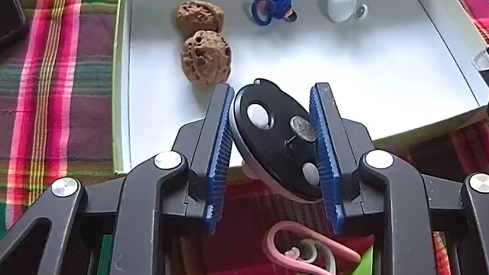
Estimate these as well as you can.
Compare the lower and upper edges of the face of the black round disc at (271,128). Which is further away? the upper edge
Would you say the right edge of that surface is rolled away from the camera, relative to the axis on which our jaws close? yes
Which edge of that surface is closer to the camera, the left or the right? the left edge
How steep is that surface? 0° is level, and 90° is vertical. 23°
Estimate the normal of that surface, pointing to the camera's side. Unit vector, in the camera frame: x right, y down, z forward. [0.44, -0.50, -0.75]
